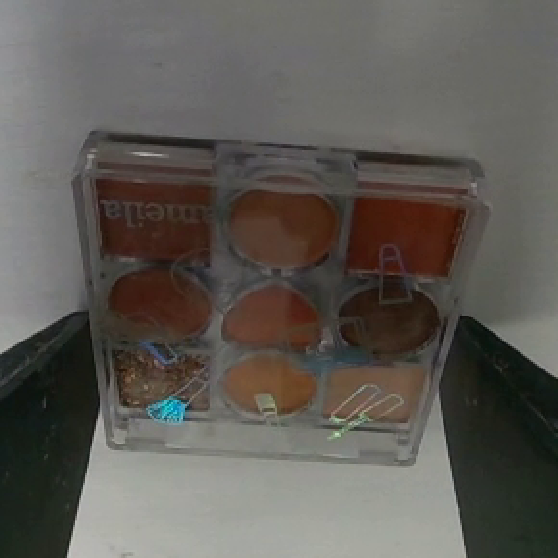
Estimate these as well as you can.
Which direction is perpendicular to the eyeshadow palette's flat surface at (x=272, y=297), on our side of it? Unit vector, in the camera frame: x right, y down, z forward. (-0.03, 0.62, -0.78)
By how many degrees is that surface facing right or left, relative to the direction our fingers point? 0°
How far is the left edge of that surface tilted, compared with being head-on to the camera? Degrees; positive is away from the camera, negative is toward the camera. 3
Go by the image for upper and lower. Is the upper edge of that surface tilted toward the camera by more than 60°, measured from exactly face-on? No
